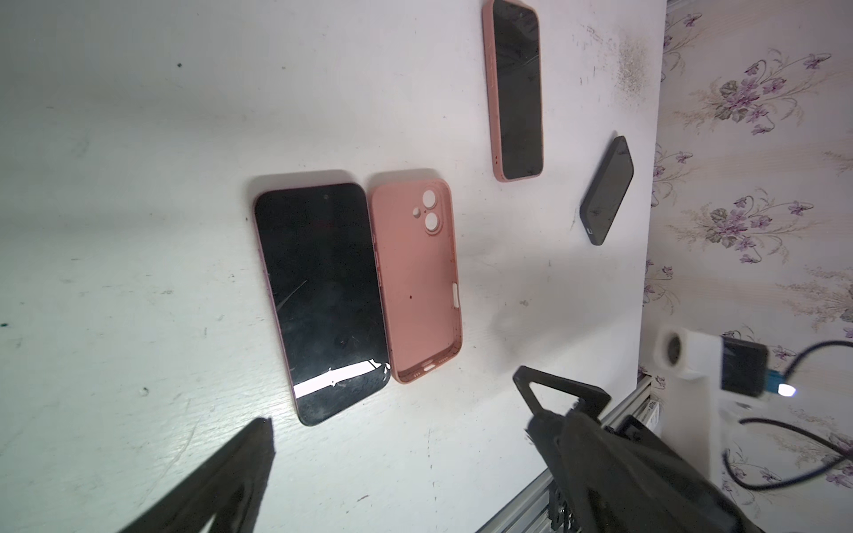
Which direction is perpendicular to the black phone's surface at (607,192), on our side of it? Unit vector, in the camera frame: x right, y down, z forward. [0.59, 0.11, -0.80]
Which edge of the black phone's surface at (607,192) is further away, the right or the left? right
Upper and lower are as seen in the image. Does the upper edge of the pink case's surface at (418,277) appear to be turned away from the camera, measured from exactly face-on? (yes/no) no
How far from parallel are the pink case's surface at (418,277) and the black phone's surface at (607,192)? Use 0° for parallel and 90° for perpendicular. 1°
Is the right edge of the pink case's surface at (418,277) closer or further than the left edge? further
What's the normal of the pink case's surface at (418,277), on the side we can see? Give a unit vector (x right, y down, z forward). [0.61, 0.11, -0.79]
